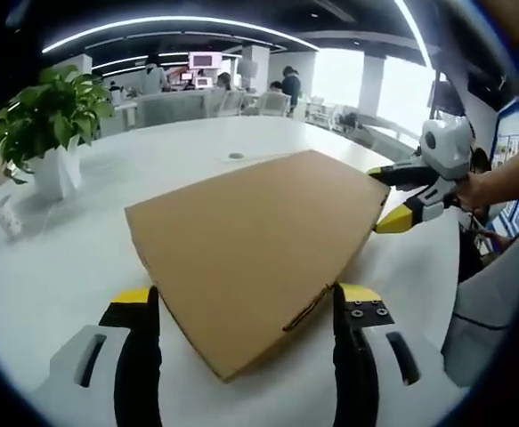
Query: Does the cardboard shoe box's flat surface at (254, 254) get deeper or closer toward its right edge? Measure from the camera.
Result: deeper
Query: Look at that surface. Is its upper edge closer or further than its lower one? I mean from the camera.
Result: further
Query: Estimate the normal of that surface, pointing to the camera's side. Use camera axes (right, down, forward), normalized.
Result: x=0.13, y=-0.76, z=-0.63
